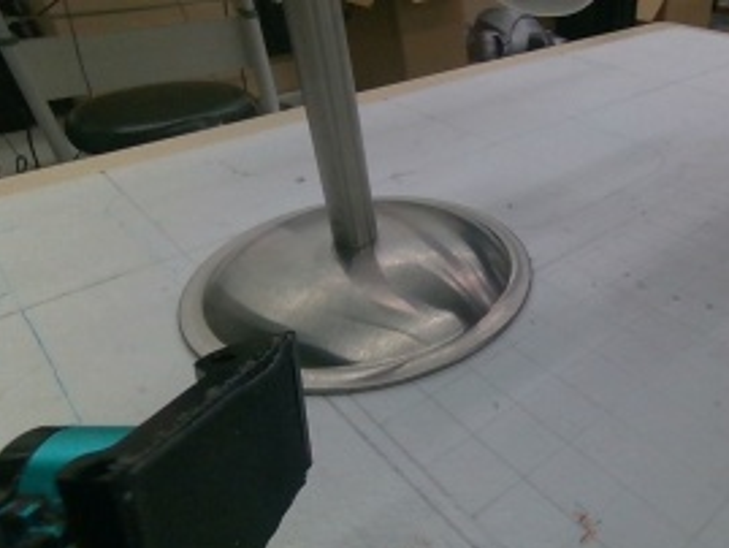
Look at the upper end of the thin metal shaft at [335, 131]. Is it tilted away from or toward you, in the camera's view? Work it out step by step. Ends: upper [312, 0]; lower [355, 247]
Axis, lower to upper (right, down, forward): [-0.13, -0.83, -0.55]
Result: Toward
